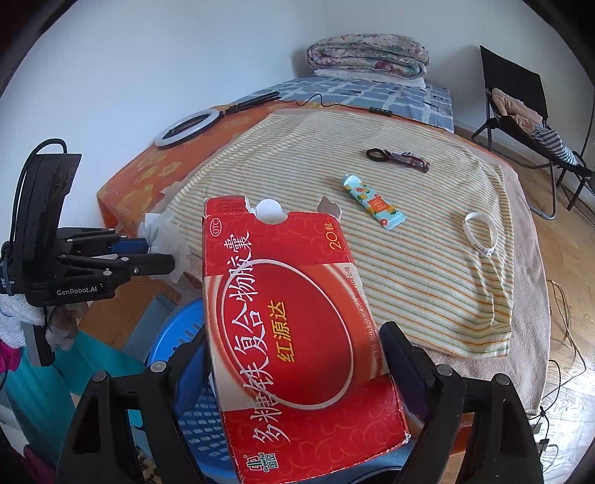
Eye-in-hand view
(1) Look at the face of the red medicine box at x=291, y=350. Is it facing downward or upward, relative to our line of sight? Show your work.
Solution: Normal (right, down, forward): x=0.15, y=-0.60, z=-0.78
Result: Upward.
